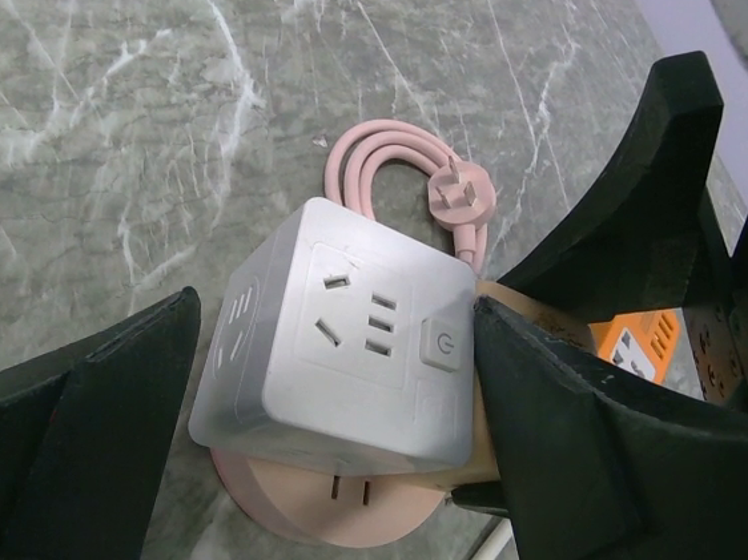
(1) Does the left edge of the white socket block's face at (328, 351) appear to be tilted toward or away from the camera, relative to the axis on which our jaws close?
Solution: Toward the camera.
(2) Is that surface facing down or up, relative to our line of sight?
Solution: Up.
